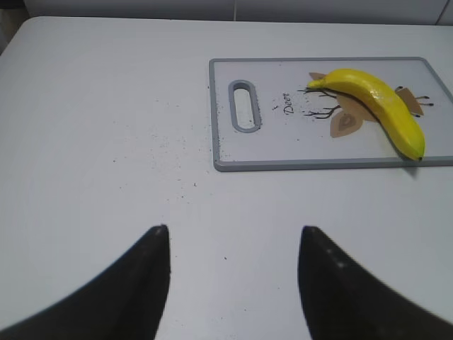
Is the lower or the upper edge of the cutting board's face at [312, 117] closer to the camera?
the lower edge
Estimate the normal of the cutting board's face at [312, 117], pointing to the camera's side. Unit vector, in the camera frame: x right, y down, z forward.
x=0.03, y=-0.61, z=-0.79
